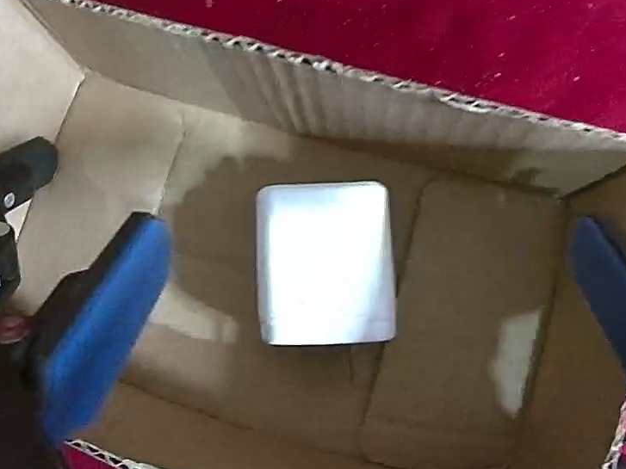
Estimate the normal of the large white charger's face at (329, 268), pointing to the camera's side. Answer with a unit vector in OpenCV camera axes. [-0.10, -0.05, -0.99]
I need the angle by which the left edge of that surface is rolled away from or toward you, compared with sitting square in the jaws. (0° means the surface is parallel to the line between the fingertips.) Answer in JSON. {"direction": "toward", "degrees": 1}
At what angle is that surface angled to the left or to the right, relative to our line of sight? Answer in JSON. {"direction": "left", "degrees": 4}
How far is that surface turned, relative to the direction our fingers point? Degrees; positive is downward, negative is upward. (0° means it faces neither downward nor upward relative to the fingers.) -36
